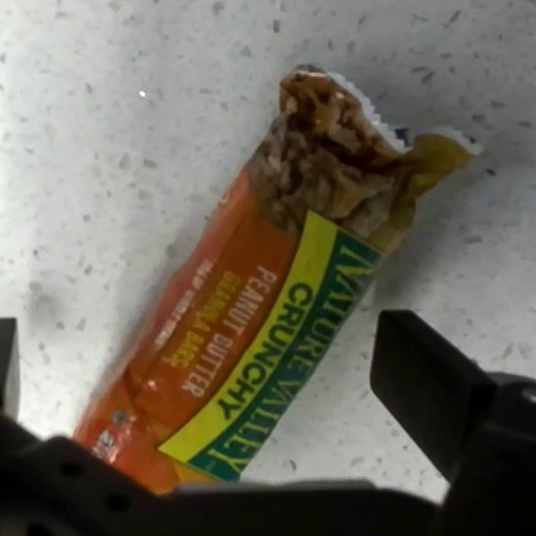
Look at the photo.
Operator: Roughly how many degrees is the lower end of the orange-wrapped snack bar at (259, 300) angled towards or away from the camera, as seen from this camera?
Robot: away by 3 degrees
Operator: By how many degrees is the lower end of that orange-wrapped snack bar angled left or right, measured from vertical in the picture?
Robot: left by 33 degrees
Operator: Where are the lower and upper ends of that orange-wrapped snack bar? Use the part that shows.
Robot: (139, 486) and (387, 100)
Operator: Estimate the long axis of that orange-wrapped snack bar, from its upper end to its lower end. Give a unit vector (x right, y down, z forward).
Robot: [-0.52, 0.85, 0.00]
